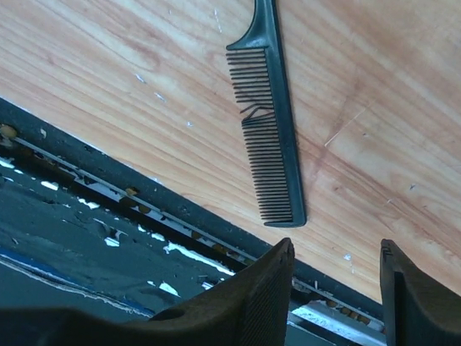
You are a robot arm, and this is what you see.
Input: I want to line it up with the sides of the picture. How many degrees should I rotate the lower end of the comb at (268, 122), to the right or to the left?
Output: Turn it 8 degrees left
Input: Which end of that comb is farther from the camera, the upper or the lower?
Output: Lower
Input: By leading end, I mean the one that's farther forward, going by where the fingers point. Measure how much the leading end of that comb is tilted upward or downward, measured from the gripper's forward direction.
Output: 72 degrees up
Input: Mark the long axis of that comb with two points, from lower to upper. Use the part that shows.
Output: (283, 229) and (251, 0)
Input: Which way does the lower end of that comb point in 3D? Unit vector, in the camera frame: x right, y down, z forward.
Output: (0.17, 0.89, 0.43)
